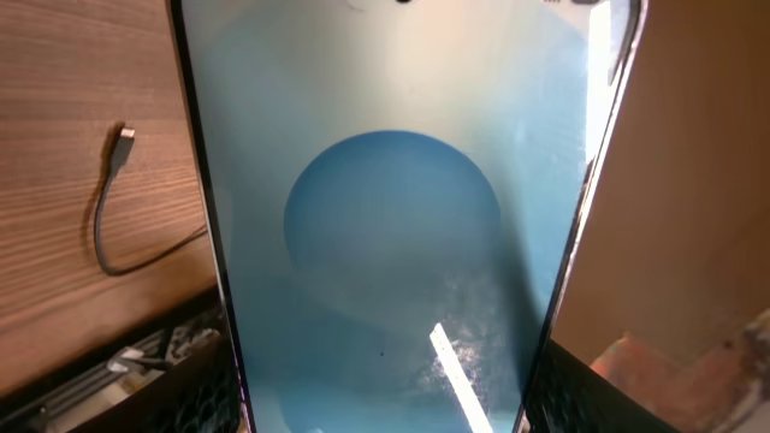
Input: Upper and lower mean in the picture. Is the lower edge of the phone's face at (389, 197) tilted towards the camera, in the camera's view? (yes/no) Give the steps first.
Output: Normal (right, down, forward): (-0.04, 0.43, -0.90)
Result: No.
